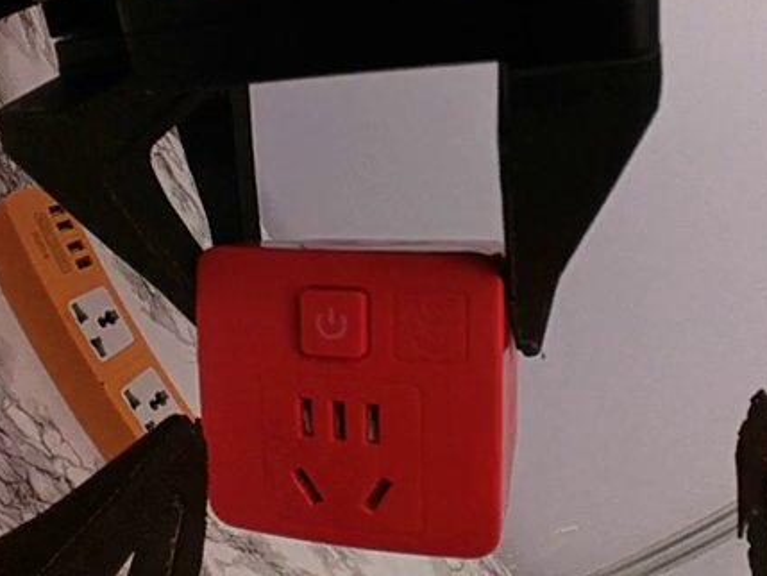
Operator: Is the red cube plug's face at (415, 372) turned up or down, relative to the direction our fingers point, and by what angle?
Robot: 34 degrees up
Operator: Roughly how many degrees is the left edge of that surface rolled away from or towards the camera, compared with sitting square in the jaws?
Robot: 4 degrees away
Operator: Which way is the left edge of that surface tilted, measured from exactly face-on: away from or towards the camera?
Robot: away
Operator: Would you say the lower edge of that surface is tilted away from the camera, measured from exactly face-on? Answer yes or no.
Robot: yes
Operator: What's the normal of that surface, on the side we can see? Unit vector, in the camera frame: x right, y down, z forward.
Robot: x=-0.20, y=0.09, z=-0.98
